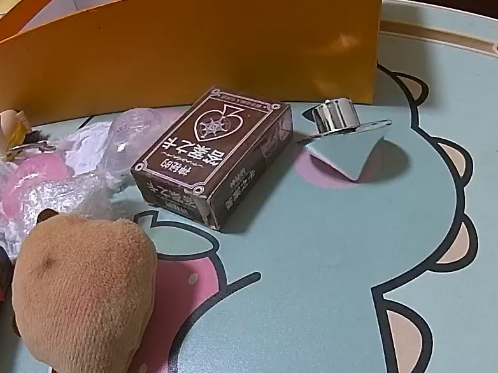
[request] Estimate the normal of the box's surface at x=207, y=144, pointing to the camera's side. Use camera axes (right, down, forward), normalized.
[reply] (-0.15, -0.64, -0.75)
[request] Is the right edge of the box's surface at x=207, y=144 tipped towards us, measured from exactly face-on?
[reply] Yes
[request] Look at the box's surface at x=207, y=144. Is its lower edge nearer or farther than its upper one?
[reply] Nearer
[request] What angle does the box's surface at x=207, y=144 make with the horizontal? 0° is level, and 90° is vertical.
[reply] 2°
